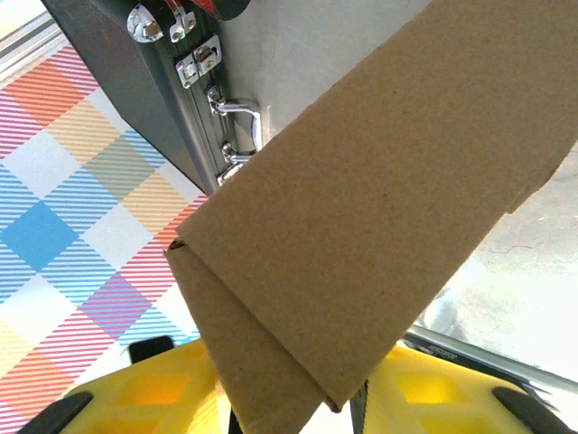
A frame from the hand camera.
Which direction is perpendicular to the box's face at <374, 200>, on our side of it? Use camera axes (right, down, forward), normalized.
[0.05, -0.28, -0.96]

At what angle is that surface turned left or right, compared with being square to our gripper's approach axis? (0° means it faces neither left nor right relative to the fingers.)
right by 4°

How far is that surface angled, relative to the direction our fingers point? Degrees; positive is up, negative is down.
42

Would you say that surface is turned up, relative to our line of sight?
yep

